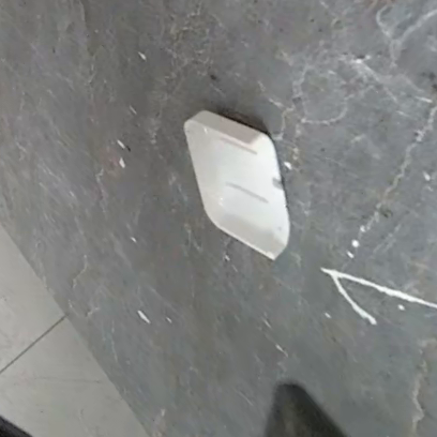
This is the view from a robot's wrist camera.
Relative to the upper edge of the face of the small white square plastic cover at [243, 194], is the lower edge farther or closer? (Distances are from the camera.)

farther

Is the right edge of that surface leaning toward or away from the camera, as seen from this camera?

toward the camera

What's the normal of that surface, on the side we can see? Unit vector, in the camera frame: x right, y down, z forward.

[-0.42, 0.67, -0.61]

